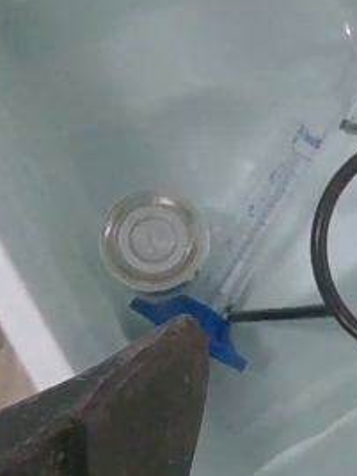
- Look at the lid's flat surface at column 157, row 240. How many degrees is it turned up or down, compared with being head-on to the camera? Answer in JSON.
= {"direction": "down", "degrees": 4}
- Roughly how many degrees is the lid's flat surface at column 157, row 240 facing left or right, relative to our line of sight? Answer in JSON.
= {"direction": "left", "degrees": 6}
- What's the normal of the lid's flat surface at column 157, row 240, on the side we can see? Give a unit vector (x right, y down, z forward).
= [-0.09, 0.07, -0.99]
